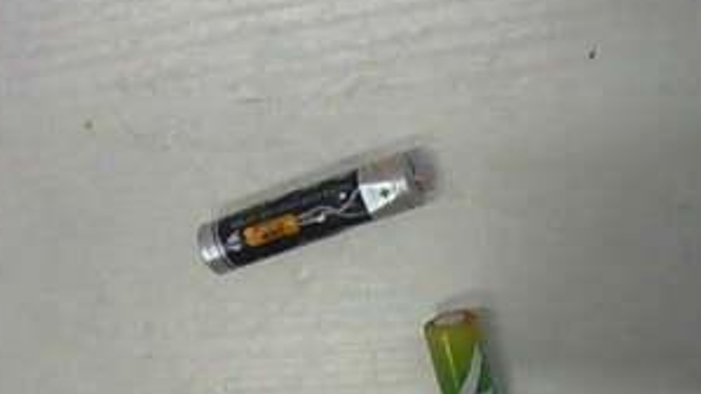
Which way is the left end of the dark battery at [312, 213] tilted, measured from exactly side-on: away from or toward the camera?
away
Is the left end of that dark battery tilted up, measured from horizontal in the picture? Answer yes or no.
no
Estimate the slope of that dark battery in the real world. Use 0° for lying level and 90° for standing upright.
0°
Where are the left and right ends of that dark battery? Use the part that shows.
[200, 254] and [421, 174]
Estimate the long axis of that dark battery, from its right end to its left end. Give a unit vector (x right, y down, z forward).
(-0.89, 0.32, 0.32)
